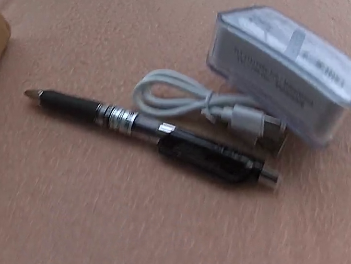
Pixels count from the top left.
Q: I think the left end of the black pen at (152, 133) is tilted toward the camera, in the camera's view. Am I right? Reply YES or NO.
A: NO
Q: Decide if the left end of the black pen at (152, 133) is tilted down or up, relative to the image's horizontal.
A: up
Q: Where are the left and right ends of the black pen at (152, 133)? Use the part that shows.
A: (25, 92) and (275, 186)
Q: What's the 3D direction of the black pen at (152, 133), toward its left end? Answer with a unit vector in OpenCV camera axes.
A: (-0.92, -0.33, 0.20)
